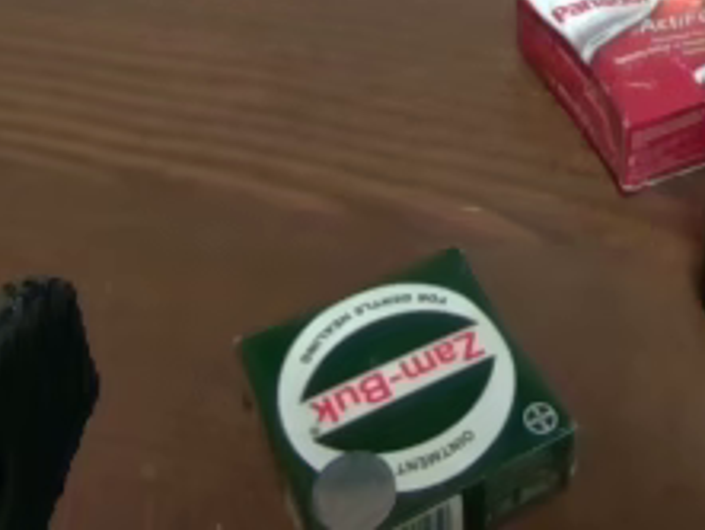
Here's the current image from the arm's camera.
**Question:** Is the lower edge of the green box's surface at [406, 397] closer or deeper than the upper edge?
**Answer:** Closer.

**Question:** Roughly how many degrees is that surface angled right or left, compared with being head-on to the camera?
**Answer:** 1° left.

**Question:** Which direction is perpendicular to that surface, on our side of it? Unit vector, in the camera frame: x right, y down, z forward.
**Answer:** x=-0.05, y=-0.63, z=-0.77

